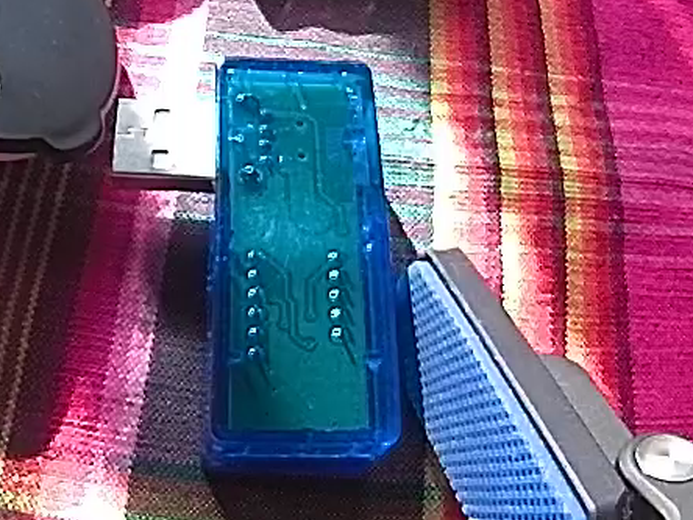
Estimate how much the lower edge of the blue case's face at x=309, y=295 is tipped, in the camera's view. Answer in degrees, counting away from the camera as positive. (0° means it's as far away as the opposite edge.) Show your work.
Normal (right, down, forward): x=0.18, y=-0.38, z=-0.91
Result: -21
